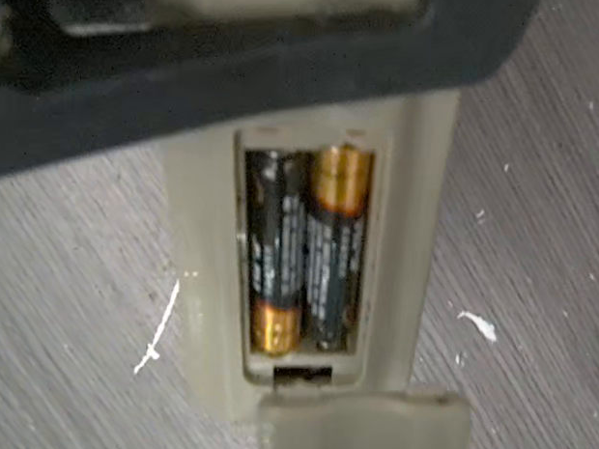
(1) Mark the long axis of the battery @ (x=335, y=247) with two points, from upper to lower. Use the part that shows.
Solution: (x=341, y=145) and (x=329, y=351)
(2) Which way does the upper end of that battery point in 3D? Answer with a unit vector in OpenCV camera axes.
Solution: [0.01, -0.79, -0.62]
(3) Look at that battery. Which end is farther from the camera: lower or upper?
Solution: Lower.
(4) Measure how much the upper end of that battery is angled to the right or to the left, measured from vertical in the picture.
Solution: Right by 3°.
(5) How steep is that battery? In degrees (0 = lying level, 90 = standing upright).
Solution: 26°.
